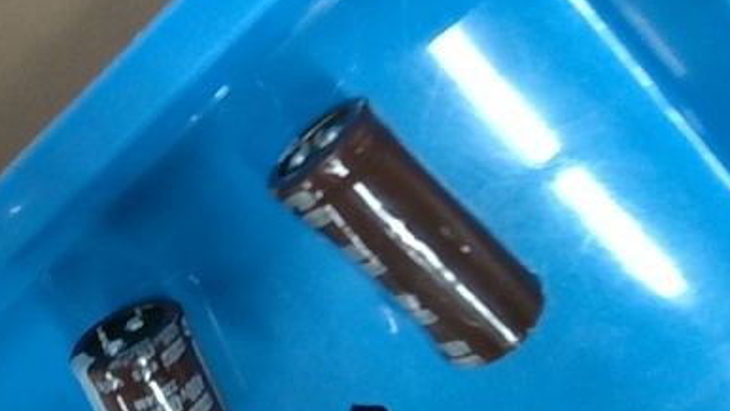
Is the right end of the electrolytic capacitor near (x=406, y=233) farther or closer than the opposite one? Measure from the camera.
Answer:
farther
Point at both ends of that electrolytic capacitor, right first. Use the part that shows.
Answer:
(x=519, y=344) and (x=304, y=132)
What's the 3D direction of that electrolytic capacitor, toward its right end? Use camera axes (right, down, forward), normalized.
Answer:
[0.66, 0.66, 0.35]
